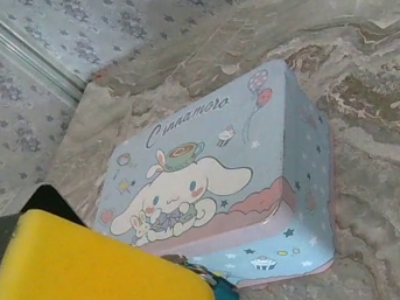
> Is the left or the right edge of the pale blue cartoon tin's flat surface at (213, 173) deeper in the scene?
Left.
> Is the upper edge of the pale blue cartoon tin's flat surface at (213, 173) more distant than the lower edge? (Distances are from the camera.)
Yes.
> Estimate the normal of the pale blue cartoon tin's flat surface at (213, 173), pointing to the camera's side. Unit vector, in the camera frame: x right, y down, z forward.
(-0.63, -0.53, -0.57)
